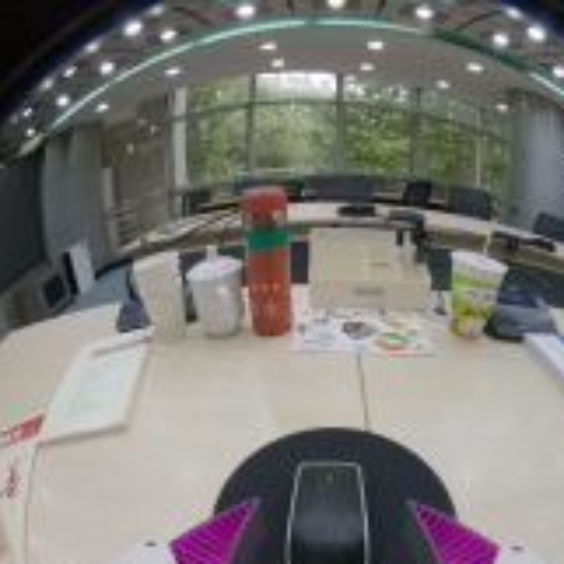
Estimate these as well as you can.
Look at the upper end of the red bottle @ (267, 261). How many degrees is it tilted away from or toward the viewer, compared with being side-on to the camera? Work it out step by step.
Ends: upper (263, 188); lower (274, 335)
Axis, lower to upper (right, down, forward): [-0.08, -0.96, -0.28]
Result: toward by 13 degrees
